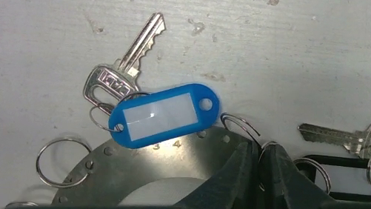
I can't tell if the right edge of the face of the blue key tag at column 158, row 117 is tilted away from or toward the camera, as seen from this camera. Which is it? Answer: Toward
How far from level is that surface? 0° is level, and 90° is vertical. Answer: 6°
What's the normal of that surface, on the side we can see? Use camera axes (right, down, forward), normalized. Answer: [-0.18, 0.03, -0.98]
